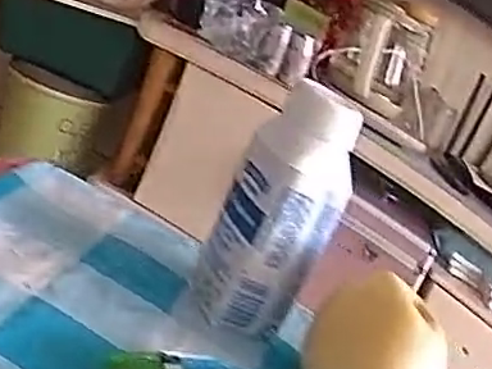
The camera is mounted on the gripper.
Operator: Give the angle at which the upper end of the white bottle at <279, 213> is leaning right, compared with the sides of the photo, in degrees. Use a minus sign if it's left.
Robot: 27
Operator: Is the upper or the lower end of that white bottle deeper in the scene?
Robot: lower
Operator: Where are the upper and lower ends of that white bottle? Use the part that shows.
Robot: <335, 92> and <215, 330>
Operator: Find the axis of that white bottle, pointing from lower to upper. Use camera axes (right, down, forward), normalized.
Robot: (0.47, -0.86, -0.21)
